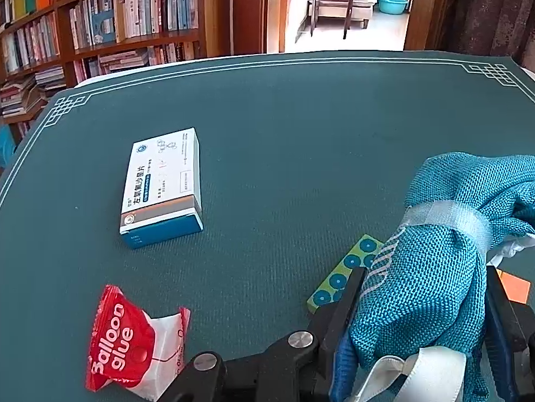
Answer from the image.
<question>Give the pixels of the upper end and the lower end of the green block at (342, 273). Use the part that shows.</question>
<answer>(374, 235) and (310, 311)</answer>
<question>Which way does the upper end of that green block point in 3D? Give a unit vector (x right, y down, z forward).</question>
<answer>(0.72, -0.57, 0.39)</answer>
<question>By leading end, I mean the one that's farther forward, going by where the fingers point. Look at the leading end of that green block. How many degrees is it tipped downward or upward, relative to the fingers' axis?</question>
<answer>24° upward.</answer>
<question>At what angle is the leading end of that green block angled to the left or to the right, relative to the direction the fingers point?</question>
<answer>30° to the right.</answer>
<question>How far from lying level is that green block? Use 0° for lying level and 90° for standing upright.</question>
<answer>0°.</answer>
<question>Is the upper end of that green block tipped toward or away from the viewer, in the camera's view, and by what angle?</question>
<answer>24° away from the viewer.</answer>
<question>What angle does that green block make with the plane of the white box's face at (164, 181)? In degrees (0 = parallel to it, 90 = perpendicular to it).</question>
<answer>1°.</answer>
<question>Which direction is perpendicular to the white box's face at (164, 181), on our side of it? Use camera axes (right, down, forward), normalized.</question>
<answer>(-0.12, -0.67, -0.74)</answer>
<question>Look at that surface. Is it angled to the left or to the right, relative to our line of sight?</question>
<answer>To the left.</answer>
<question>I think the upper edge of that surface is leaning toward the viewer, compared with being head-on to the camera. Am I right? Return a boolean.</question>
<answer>False</answer>
